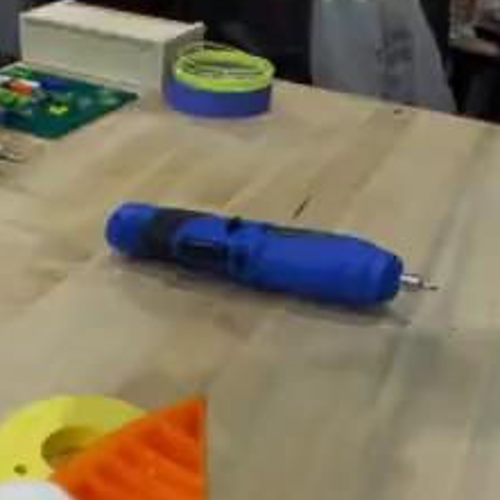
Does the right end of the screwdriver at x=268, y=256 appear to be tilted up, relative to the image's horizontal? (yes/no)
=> No.
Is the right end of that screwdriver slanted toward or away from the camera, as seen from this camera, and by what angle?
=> 12 degrees toward the camera.
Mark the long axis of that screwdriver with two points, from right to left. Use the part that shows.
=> x=432, y=290 and x=107, y=222
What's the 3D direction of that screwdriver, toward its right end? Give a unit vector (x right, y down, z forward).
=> x=0.95, y=0.20, z=-0.23
